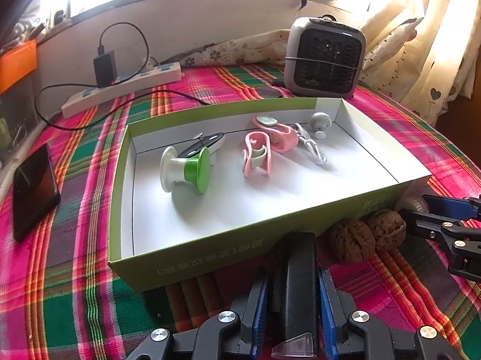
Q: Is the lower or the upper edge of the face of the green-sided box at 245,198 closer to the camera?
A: lower
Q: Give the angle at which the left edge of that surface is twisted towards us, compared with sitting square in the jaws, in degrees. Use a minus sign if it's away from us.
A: 9
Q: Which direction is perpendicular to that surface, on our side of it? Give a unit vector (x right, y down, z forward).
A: x=0.01, y=-0.73, z=-0.68
